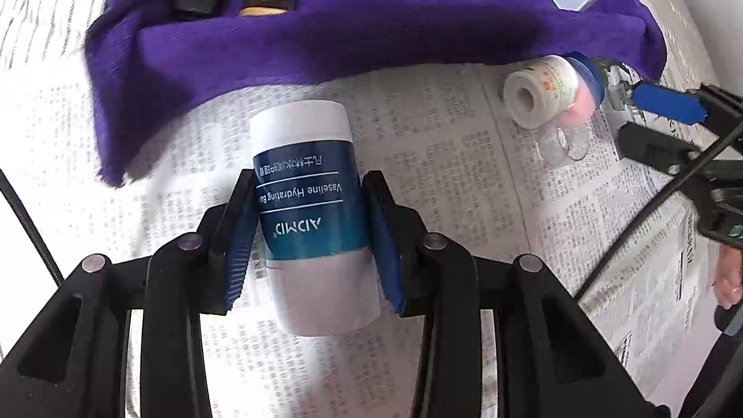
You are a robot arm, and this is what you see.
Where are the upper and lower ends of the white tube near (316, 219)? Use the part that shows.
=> (302, 101) and (330, 335)
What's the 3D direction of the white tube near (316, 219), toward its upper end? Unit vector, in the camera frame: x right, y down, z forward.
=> (-0.13, -0.99, -0.10)
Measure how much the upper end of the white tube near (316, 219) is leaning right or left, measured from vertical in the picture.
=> Left by 7 deg
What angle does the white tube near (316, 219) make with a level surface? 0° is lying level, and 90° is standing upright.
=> 7 deg
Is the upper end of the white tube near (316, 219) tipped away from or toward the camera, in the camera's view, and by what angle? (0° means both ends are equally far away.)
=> Toward by 7 deg
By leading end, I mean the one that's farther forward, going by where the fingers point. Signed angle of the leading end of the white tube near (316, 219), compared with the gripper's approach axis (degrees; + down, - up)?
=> -59
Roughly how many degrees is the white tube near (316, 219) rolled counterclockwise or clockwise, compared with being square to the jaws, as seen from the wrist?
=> Counterclockwise by 8 deg
